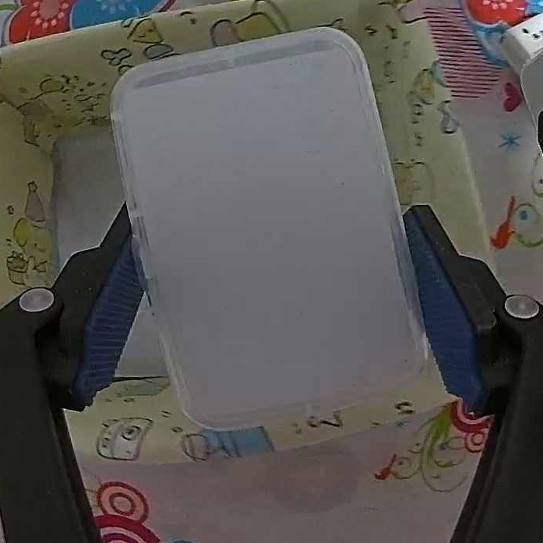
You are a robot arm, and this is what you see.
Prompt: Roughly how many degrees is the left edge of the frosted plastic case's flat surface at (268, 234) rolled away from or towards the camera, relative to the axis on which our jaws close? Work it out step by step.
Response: Normal (right, down, forward): (-0.04, 0.19, -0.98)
Line between the fingertips: (1.00, 0.00, 0.01)
Result: Away by 3°.

